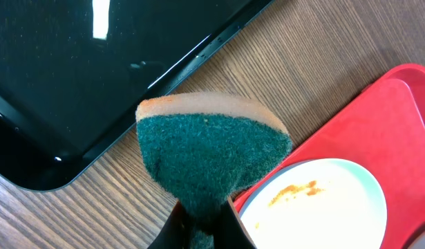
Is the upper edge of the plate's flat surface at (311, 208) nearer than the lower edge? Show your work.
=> Normal (right, down, forward): [0.25, 0.21, -0.95]
Result: Yes
